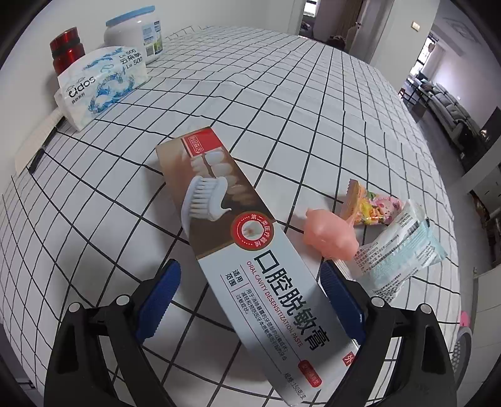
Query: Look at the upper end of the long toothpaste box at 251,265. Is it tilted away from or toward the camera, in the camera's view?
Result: away from the camera
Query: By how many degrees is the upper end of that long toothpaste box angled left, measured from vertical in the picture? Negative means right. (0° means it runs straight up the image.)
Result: 32
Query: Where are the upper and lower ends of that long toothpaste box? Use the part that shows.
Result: 177,134 and 333,387
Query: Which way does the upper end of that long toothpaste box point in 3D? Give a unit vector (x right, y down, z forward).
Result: (-0.51, -0.76, 0.41)
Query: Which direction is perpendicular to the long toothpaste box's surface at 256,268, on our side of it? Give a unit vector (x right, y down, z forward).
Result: (0.04, -0.50, -0.87)
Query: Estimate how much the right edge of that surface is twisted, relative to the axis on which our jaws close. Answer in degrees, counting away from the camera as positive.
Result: 2
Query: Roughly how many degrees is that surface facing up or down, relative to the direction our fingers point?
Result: 43° up
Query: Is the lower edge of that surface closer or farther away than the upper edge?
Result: closer
